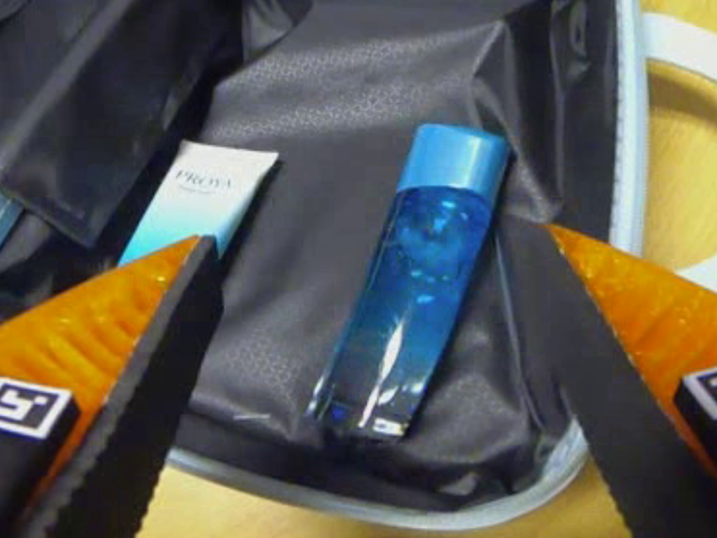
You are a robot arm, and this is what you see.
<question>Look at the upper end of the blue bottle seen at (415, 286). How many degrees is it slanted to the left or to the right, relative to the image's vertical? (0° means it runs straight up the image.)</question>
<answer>right by 20 deg</answer>
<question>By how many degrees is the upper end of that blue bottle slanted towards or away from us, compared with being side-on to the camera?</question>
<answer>away by 11 deg</answer>
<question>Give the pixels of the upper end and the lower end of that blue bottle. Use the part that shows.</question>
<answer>(467, 128) and (355, 439)</answer>
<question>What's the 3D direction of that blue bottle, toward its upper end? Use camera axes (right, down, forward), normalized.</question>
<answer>(0.31, -0.93, 0.18)</answer>
